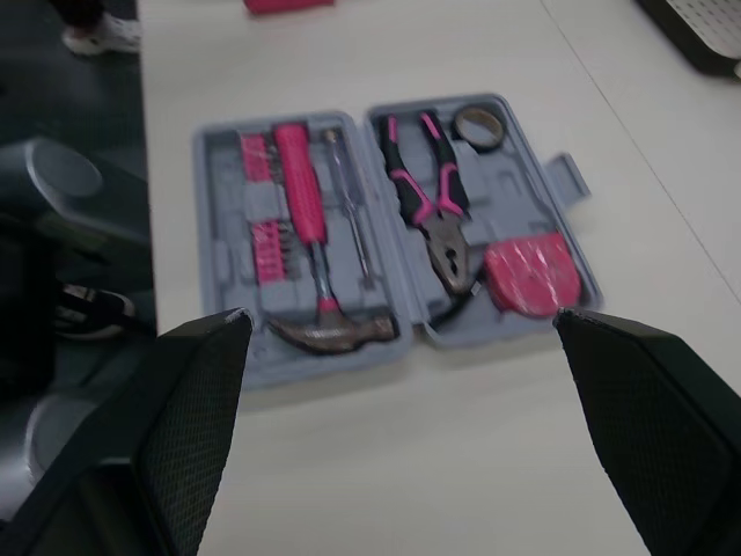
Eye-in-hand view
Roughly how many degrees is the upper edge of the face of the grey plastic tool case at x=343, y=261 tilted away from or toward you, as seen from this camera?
32 degrees away

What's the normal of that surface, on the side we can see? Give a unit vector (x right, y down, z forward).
x=0.04, y=-0.49, z=-0.87

